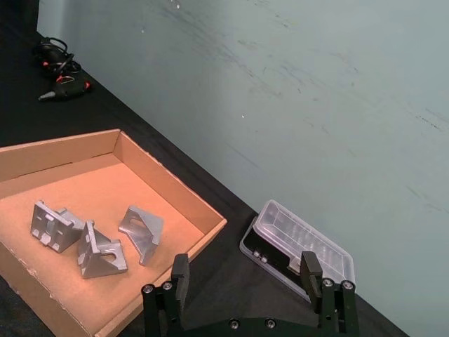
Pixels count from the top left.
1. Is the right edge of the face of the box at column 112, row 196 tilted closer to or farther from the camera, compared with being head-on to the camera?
farther from the camera
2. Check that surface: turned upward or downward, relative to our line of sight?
upward
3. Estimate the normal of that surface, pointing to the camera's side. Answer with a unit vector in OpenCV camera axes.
x=0.49, y=-0.75, z=-0.44
